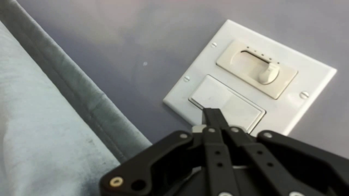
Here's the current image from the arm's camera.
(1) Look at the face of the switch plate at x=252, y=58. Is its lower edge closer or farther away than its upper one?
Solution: closer
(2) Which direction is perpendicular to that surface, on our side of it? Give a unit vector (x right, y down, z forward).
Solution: x=-0.32, y=-0.29, z=-0.90
